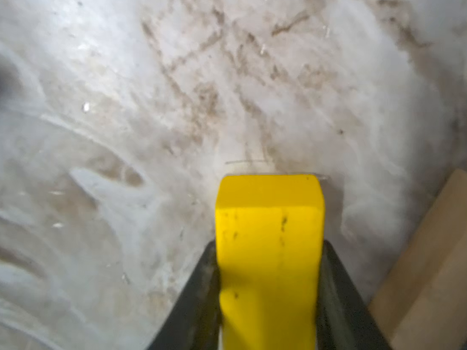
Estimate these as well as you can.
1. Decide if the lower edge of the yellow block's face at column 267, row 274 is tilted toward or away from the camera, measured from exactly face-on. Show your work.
Normal (right, down, forward): (-0.08, 0.45, -0.89)
Result: away from the camera
